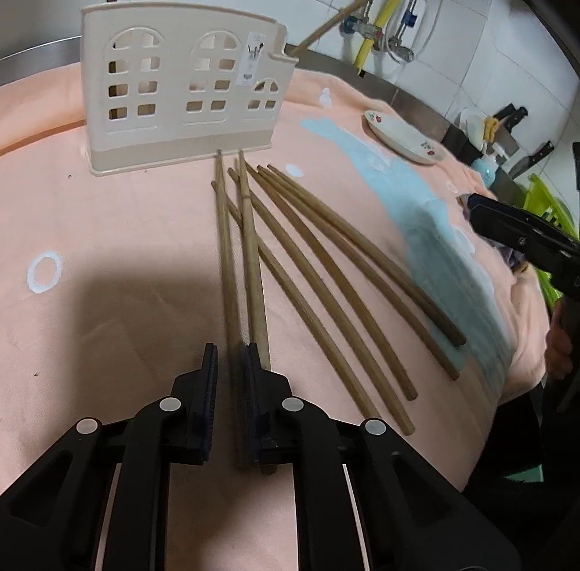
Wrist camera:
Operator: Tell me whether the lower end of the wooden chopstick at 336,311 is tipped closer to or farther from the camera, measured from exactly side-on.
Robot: closer
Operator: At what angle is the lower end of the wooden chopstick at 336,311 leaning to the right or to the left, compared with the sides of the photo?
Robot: right by 34°
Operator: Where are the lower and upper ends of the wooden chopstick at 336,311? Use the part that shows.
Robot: 409,434 and 249,194
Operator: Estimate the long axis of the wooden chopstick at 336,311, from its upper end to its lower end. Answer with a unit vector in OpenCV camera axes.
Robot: (0.53, 0.78, -0.32)
